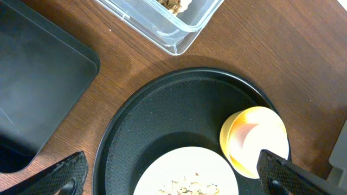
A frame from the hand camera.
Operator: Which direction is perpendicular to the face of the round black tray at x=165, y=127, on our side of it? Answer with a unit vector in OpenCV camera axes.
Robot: (0.26, -0.03, -0.97)
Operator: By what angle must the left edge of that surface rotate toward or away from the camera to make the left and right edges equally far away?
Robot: Turn it 12 deg away from the camera.
